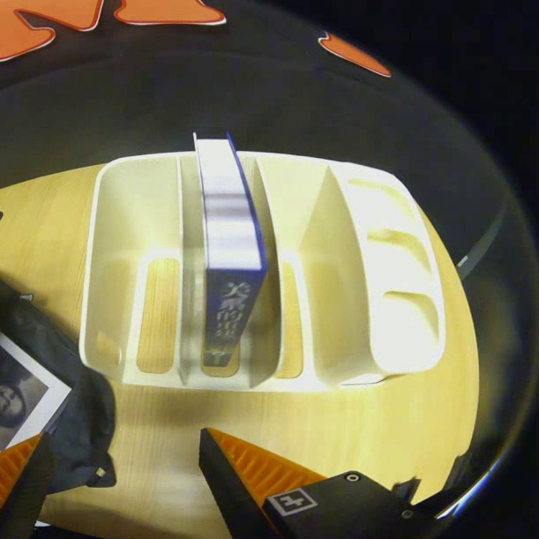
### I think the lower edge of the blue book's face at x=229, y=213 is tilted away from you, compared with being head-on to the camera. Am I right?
no

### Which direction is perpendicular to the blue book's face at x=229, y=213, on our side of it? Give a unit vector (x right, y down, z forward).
(0.16, -0.57, -0.81)

